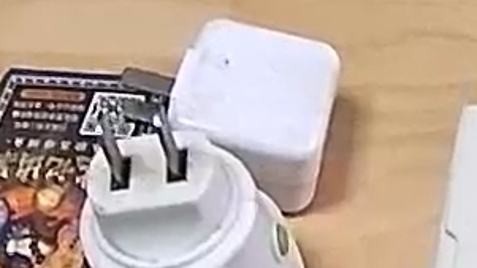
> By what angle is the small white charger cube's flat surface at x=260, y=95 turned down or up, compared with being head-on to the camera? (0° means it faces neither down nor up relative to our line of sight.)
36 degrees up
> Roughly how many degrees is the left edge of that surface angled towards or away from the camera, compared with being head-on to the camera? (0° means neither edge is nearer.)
7 degrees towards
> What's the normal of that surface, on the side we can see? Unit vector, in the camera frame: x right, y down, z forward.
(0.09, -0.56, -0.83)
